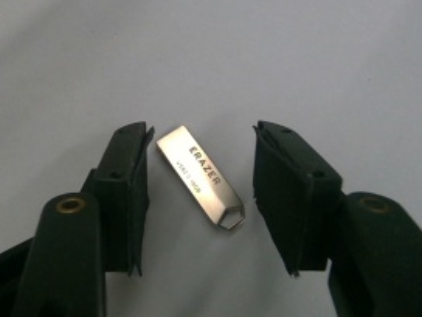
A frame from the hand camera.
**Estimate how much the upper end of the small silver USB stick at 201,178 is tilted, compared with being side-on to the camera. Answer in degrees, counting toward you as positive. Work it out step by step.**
Ends: upper 168,132; lower 237,226
Axis, lower to upper (right, down, forward): x=-0.59, y=-0.78, z=0.19
Result: -10

